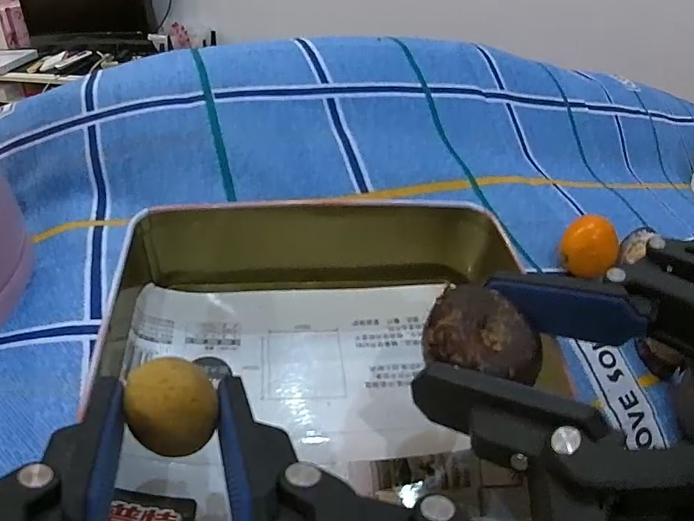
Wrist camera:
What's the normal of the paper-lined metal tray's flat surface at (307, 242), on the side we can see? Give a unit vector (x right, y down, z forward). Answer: (0.16, 0.70, -0.69)
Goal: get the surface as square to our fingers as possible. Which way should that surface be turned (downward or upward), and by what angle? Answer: Turn it 32 degrees up
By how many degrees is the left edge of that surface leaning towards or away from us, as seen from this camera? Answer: 8 degrees towards
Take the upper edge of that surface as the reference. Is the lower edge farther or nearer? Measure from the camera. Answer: Farther
